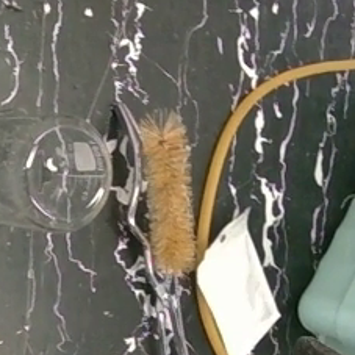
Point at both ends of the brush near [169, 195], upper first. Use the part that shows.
[161, 112] and [178, 276]

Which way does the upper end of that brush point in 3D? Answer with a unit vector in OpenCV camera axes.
(-0.10, -0.95, -0.29)

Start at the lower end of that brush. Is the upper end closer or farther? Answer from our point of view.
closer

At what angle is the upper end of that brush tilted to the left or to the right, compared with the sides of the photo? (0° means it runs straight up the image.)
6 degrees left

